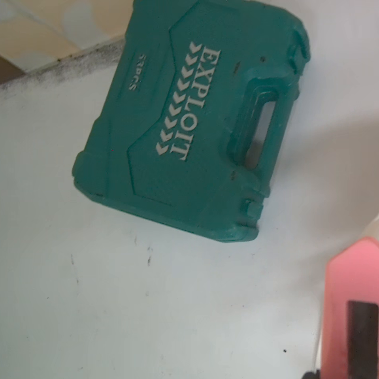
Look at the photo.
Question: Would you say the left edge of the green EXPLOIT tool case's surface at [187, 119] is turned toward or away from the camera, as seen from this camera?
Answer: away

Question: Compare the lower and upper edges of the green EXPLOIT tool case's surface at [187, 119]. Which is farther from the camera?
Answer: upper

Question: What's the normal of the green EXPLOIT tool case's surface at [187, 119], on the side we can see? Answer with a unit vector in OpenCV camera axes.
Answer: (-0.56, -0.22, -0.80)

